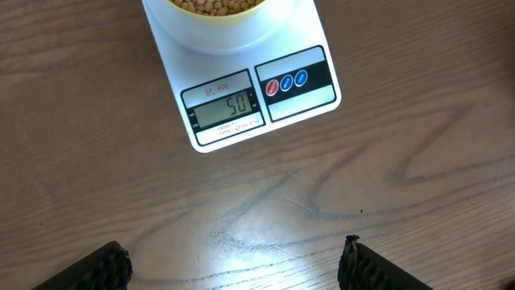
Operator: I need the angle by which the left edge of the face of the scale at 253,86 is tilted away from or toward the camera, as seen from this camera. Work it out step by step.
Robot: Normal (right, down, forward): x=0.12, y=0.07, z=-0.99
Result: 6° toward
